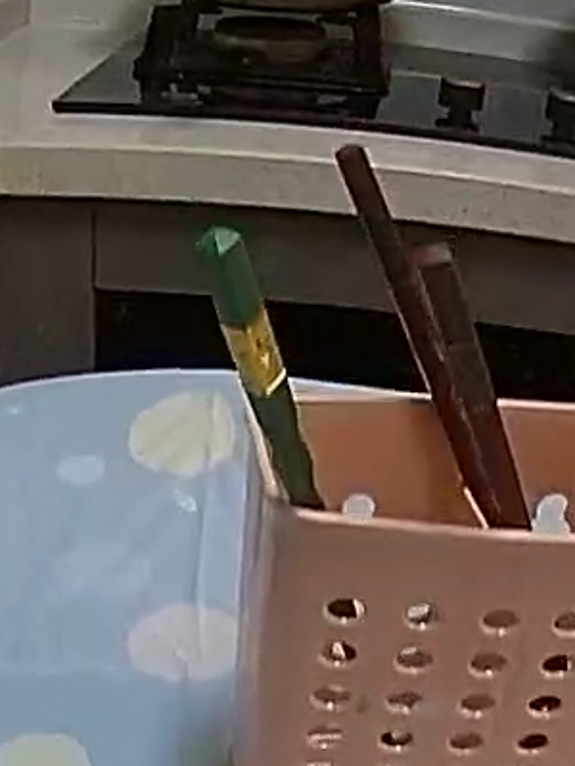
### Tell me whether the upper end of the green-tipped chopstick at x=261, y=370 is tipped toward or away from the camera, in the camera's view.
Toward

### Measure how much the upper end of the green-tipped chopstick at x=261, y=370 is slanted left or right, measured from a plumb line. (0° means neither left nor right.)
Left by 17 degrees

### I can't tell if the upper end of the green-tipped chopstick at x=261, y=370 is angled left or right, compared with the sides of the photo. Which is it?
Left

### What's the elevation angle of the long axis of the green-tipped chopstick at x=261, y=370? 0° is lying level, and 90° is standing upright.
65 degrees

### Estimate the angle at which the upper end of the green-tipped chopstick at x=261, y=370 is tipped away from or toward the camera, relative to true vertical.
Toward by 20 degrees

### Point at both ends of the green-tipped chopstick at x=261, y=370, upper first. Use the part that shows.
x=215, y=227 and x=308, y=513

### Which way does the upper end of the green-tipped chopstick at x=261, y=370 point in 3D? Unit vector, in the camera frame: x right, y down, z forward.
[-0.21, -0.69, -0.70]

